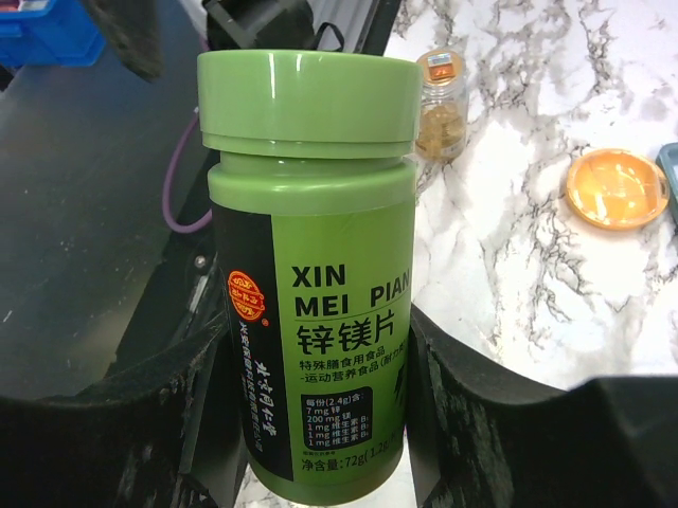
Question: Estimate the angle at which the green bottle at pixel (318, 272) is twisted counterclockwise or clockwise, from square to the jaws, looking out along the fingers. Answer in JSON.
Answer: {"direction": "counterclockwise", "degrees": 2}

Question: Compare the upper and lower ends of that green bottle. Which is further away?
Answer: Lower.

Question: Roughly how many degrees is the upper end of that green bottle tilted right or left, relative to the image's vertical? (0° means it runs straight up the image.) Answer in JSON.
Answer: {"direction": "left", "degrees": 4}

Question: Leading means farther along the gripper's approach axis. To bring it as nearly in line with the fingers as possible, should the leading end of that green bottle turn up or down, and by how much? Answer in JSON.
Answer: {"turn": "down", "degrees": 61}

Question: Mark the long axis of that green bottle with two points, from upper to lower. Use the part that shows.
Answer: (305, 48) and (333, 504)

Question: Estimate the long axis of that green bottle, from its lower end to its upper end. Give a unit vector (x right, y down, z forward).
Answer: x=-0.04, y=-0.94, z=-0.34

